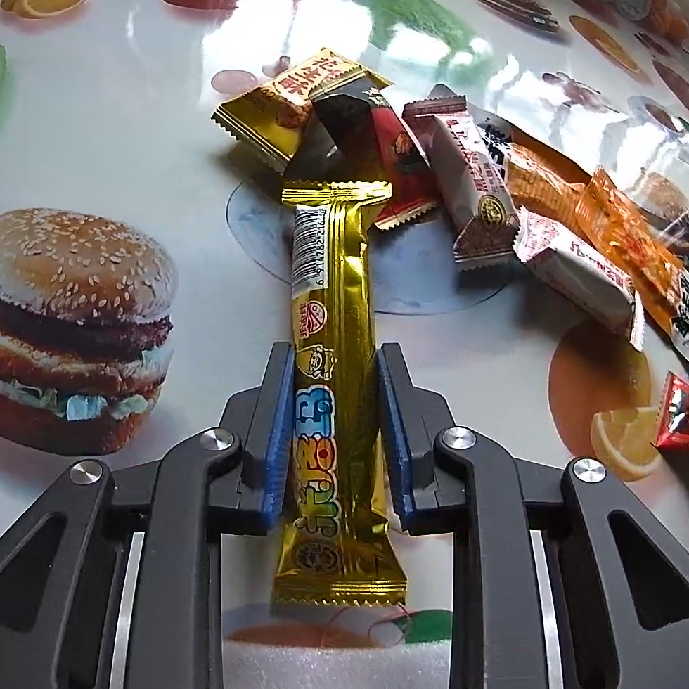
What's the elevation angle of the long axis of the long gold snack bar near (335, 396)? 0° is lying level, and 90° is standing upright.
4°
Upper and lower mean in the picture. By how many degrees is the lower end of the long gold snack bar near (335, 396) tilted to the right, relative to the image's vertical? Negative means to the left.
2
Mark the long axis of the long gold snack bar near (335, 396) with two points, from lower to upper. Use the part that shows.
(341, 608) and (329, 179)
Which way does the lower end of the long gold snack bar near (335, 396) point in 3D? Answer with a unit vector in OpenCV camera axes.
[0.04, 0.98, -0.19]
